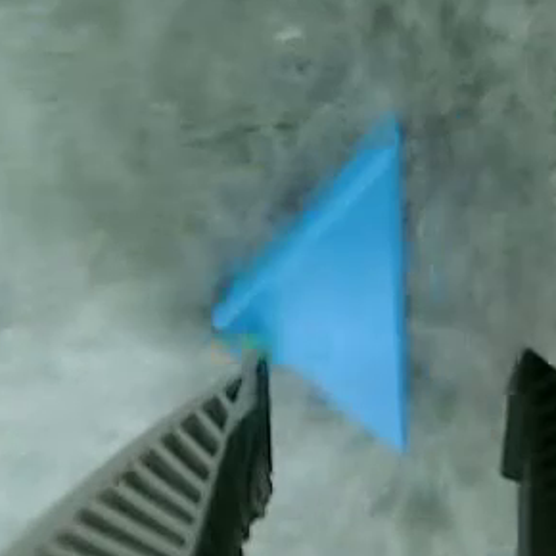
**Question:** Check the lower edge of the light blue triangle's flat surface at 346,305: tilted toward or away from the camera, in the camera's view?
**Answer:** away

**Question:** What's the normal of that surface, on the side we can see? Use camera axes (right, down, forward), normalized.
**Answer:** [-0.02, 0.55, -0.84]

